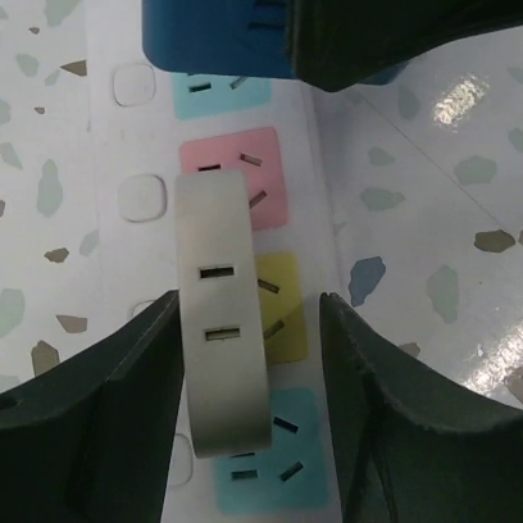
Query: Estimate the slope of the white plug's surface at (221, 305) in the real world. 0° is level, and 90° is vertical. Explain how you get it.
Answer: Normal (right, down, forward): [0.09, -0.28, -0.96]
Up: [-0.18, -0.08, -0.98]
Result: 19°.
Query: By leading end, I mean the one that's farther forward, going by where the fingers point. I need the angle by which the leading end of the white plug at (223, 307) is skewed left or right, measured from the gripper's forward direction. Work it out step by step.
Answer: Ends: upper (214, 171); lower (233, 454)
Axis, lower to upper (right, down, forward): [-0.09, -0.96, 0.27]
Fingers: [0.02, -0.80, 0.60]
Result: Left by 6°.
